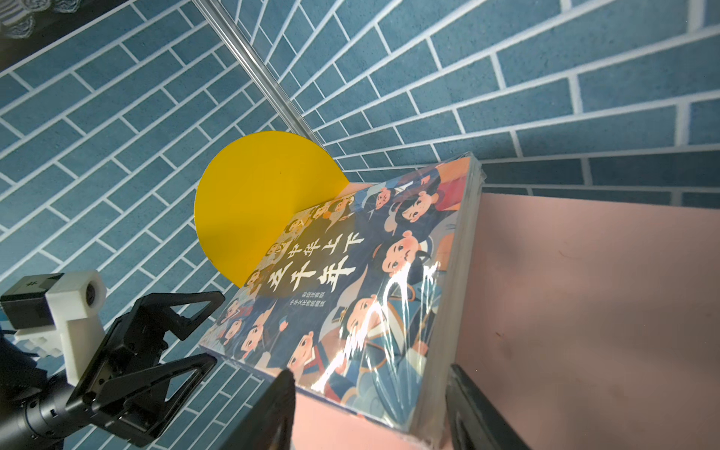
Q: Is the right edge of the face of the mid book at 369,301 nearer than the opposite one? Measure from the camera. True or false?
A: True
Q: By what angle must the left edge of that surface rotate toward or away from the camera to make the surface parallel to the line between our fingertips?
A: Turn it 36° toward the camera
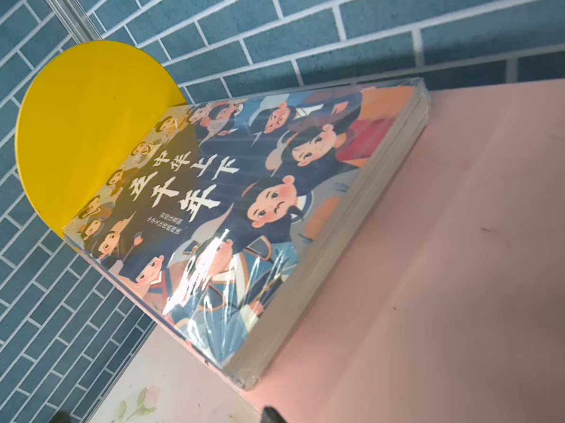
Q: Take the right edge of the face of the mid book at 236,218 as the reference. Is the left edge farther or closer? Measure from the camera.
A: Farther
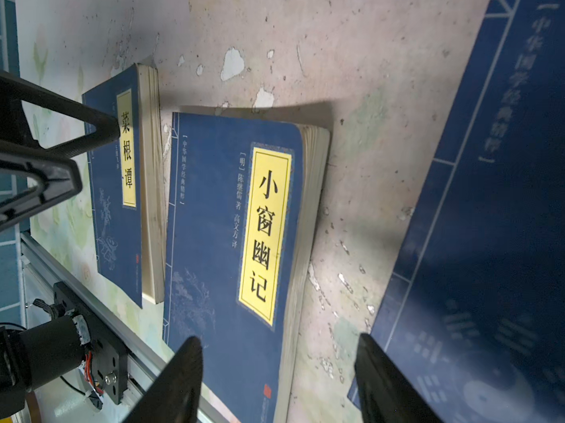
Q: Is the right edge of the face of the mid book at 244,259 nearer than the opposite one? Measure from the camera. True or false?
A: True
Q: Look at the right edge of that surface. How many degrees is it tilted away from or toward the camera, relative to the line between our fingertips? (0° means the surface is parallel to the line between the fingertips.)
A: 41° toward
